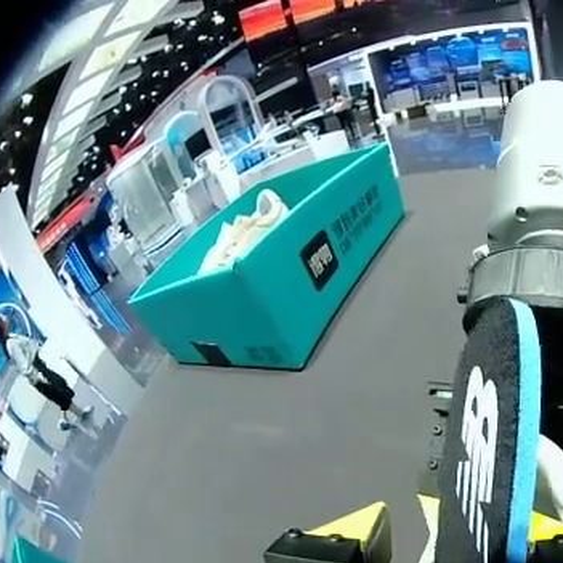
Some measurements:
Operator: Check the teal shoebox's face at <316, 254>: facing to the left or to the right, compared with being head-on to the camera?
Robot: right
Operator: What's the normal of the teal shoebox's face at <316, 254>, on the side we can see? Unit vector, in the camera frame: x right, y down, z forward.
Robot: [0.70, -0.07, -0.71]
